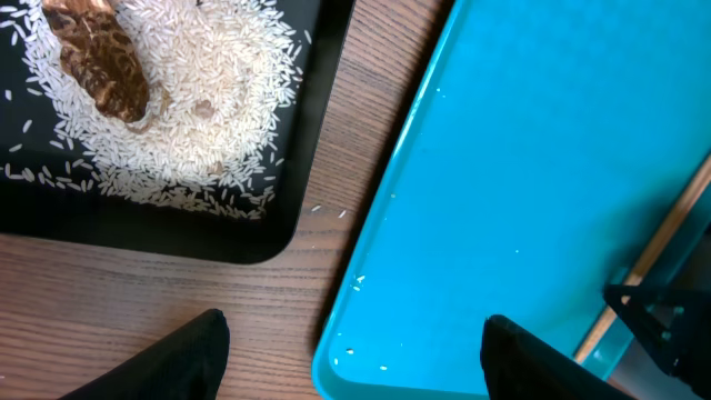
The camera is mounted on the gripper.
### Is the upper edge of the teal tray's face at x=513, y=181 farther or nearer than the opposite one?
Nearer

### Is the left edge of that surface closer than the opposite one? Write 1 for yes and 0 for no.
1

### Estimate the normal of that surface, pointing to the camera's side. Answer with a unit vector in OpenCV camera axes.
(0.24, 0.33, -0.91)

